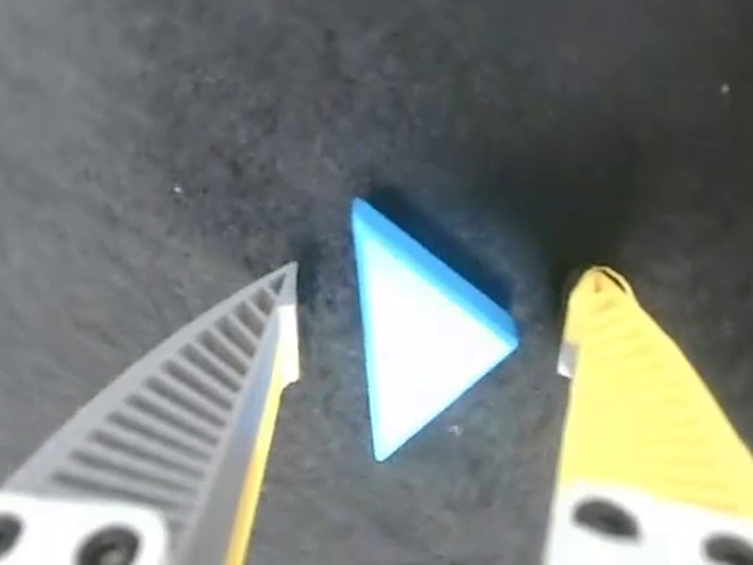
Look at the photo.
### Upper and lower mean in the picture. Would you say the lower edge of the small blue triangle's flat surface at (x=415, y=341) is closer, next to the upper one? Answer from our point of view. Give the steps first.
Normal (right, down, forward): (-0.04, 0.48, -0.88)
Result: No

